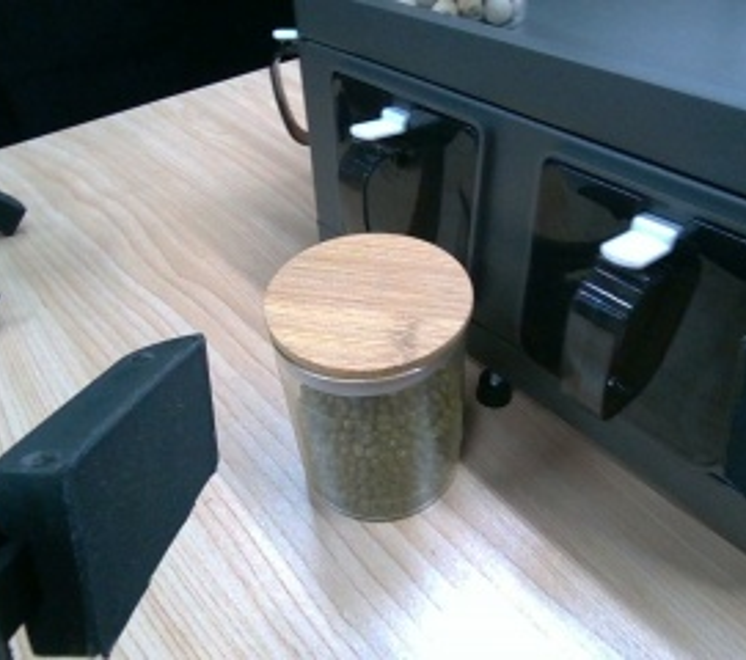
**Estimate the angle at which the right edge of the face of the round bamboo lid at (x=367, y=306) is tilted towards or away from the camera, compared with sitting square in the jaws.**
towards by 2°

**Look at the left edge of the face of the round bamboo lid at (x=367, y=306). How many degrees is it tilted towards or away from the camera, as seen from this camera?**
away by 7°

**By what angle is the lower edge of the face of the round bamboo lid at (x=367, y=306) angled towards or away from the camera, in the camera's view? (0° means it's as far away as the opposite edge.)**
towards by 49°

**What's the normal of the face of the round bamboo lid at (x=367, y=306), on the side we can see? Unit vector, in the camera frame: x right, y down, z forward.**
(-0.08, -0.73, -0.68)

